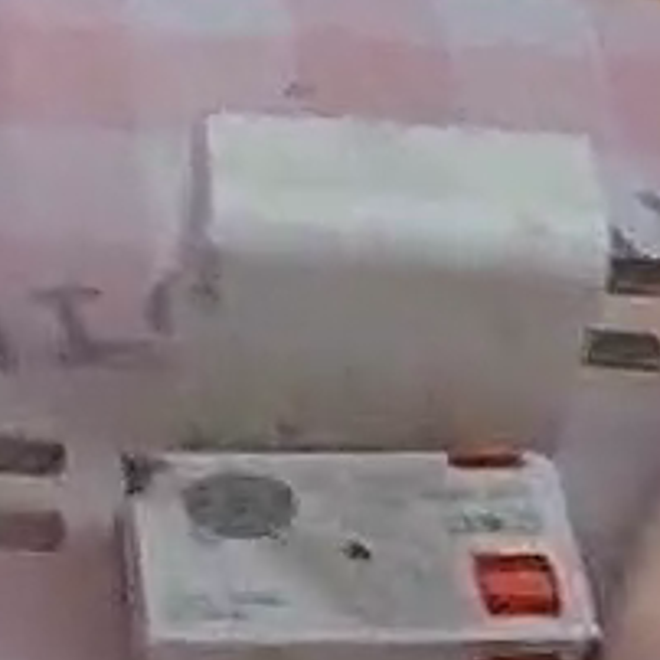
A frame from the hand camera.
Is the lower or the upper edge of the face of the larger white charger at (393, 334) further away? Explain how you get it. Normal (right, down, forward): [0.16, 0.43, -0.89]
Result: Lower.
